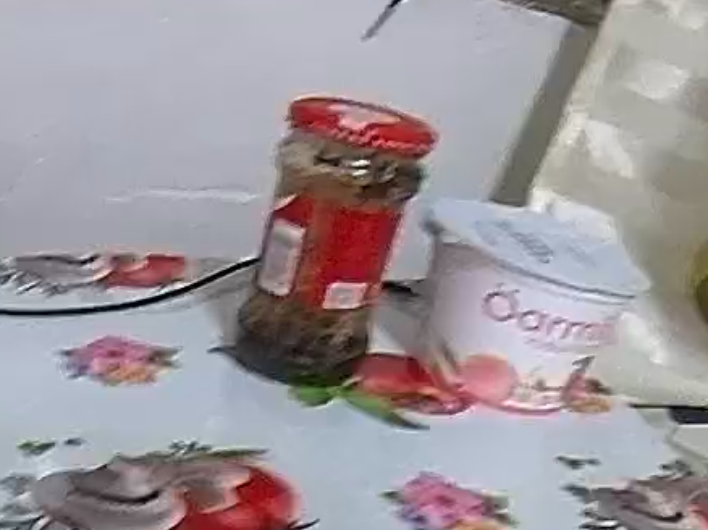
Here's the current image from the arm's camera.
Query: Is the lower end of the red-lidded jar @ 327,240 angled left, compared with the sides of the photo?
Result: Yep.
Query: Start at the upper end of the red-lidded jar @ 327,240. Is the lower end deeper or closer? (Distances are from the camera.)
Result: Deeper.
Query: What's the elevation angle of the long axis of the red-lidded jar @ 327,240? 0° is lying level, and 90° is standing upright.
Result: 89°.
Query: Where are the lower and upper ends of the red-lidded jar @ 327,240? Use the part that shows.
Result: 291,381 and 366,102
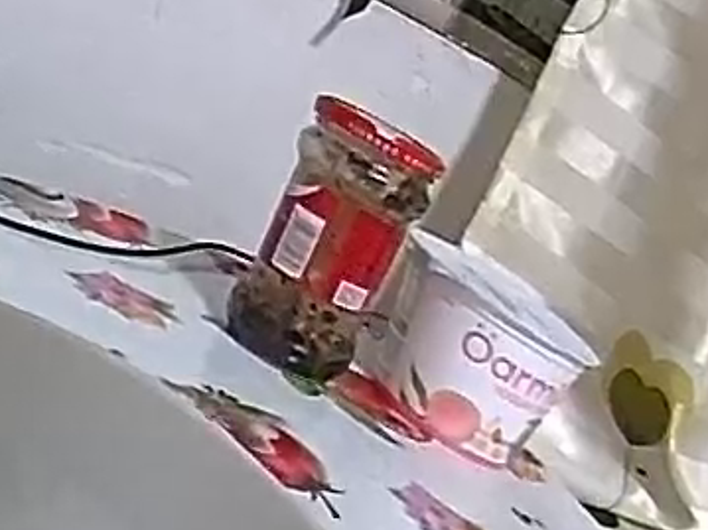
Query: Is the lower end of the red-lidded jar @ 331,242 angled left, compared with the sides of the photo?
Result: Yep.
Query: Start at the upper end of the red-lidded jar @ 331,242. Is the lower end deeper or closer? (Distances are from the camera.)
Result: Deeper.
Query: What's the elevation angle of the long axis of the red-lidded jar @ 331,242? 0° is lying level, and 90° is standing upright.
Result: 88°.
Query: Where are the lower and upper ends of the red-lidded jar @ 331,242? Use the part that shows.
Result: 276,366 and 381,118
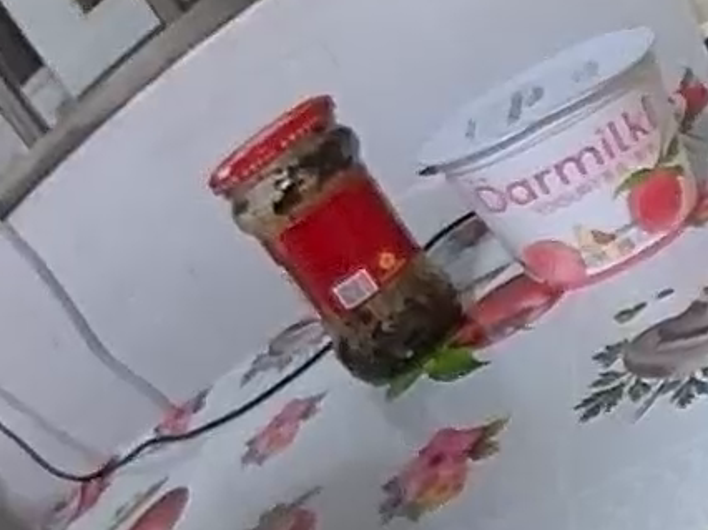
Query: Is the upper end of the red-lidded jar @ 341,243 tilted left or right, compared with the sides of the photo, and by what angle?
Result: 34° left.
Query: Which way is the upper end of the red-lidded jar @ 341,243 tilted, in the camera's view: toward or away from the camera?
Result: Toward the camera.
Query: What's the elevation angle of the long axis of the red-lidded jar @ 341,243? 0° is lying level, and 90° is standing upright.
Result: 89°.
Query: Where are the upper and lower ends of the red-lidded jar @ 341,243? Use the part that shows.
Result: 262,128 and 421,360
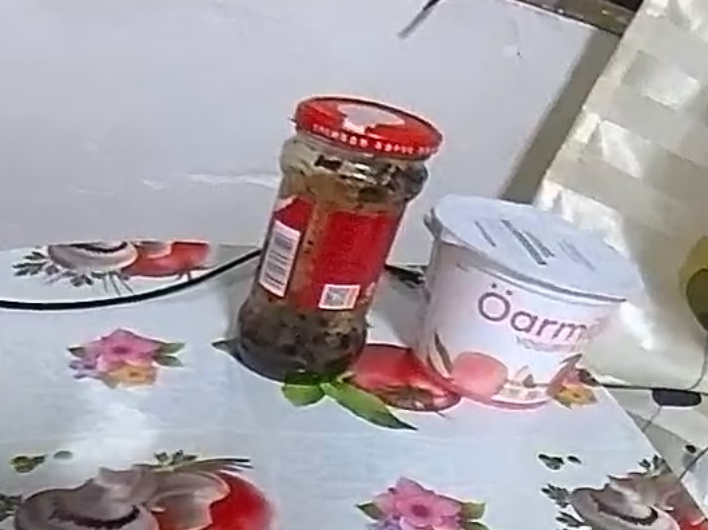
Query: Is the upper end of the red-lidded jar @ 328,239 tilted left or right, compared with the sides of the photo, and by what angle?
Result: 18° right.
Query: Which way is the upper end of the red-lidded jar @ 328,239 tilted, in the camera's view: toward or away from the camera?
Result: Toward the camera.
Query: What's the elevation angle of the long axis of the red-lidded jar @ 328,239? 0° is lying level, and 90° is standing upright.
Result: 89°.
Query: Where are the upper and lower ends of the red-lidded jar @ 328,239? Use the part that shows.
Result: 377,101 and 286,382
